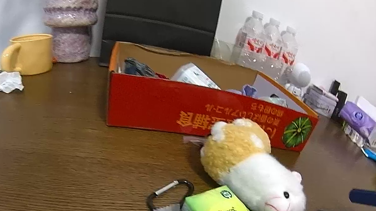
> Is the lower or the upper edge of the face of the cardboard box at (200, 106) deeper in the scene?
Lower.
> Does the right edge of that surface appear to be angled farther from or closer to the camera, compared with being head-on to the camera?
Farther.
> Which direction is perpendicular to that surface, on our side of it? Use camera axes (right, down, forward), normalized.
x=0.21, y=0.47, z=-0.86
